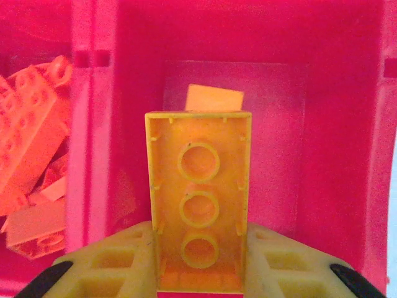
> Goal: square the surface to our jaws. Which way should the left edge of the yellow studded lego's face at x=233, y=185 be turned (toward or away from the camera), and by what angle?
Turn it 3 deg toward the camera.
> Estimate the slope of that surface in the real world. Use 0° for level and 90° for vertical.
7 deg.
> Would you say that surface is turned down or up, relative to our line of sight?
Down.
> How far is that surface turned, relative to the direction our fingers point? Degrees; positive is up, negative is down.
18
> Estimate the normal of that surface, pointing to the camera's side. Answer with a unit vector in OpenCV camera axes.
x=-0.06, y=0.16, z=-0.99
